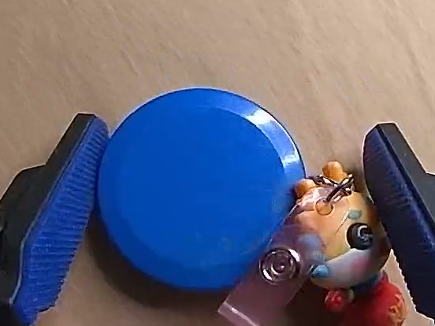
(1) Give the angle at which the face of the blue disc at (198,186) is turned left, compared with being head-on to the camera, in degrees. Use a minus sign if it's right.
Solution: 5
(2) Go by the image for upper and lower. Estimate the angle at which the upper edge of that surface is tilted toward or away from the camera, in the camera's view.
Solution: Away by 3 degrees.
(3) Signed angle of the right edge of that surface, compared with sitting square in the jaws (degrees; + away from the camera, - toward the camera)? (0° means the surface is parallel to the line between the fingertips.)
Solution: -2
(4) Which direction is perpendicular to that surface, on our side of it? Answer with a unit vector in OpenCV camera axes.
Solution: x=-0.05, y=-0.09, z=-0.99
